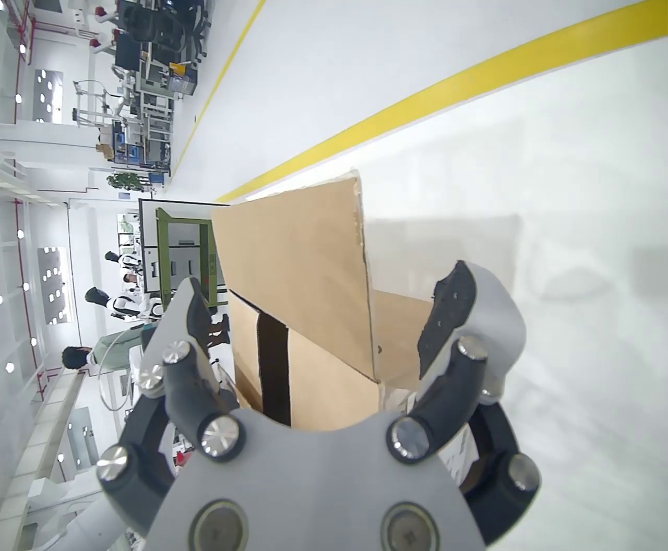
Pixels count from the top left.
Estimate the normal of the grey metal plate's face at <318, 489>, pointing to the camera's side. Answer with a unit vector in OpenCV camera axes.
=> x=0.04, y=-0.81, z=-0.59
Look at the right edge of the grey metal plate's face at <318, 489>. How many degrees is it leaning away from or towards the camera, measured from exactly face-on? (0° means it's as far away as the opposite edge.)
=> 0 degrees
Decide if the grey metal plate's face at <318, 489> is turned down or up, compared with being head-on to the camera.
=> Up
